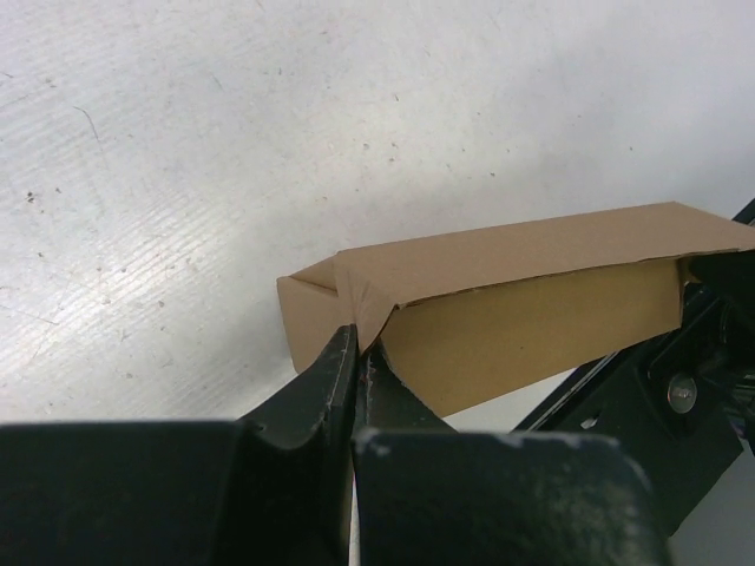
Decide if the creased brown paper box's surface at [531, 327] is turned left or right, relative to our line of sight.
Right.
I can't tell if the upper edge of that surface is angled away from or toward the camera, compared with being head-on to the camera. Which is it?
Toward.
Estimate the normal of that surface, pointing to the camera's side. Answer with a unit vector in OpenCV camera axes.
(0.39, 0.10, -0.91)
